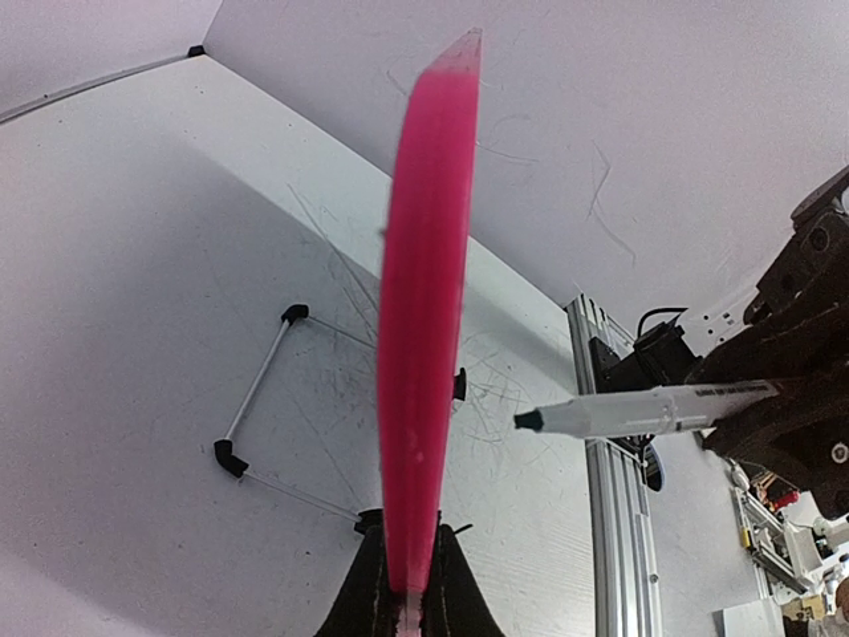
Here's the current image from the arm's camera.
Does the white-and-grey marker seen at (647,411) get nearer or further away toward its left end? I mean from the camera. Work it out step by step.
Ends: left (515,425); right (779,390)
Axis, right to left (right, down, forward): x=-0.98, y=-0.01, z=-0.21
Result: Nearer.

